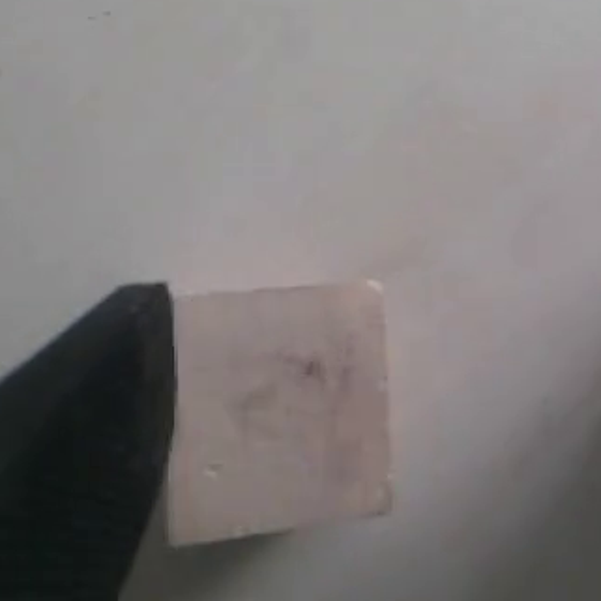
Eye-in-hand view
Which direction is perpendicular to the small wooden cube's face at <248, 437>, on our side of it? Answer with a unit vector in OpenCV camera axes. (0.15, -0.05, -0.99)
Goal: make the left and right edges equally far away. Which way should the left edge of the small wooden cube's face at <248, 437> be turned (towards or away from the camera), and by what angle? turn it 6 degrees away from the camera
